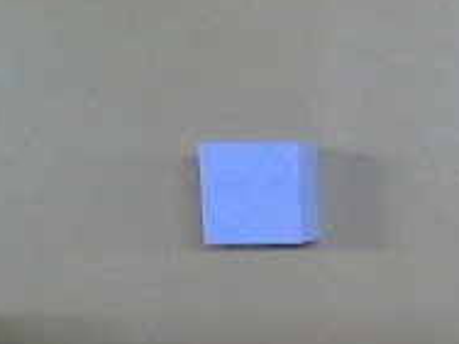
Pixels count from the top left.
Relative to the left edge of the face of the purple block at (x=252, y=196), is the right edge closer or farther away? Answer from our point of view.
closer

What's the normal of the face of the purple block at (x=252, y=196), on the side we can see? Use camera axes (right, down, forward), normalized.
[-0.27, -0.01, -0.96]

